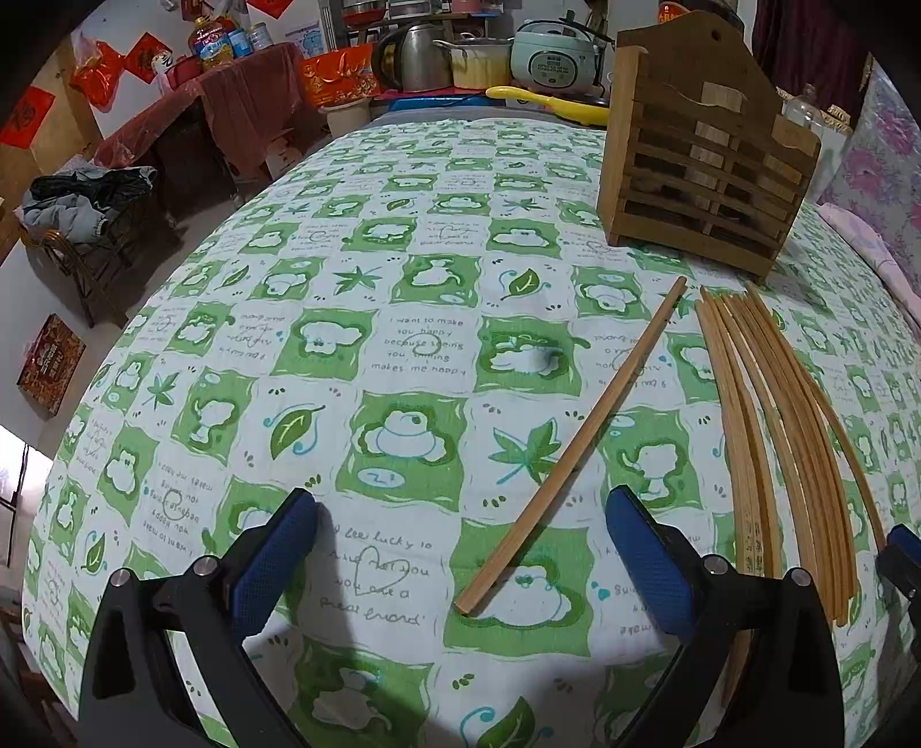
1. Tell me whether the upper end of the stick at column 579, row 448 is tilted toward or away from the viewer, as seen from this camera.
away from the viewer
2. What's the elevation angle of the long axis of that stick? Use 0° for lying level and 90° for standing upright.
1 degree
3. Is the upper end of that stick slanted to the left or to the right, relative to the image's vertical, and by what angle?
34 degrees to the right
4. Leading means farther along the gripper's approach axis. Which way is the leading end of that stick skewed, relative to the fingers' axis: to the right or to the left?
to the right
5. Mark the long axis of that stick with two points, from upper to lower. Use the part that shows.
column 680, row 274 and column 453, row 607
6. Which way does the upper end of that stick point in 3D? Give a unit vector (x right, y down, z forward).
(0.65, -0.60, 0.47)
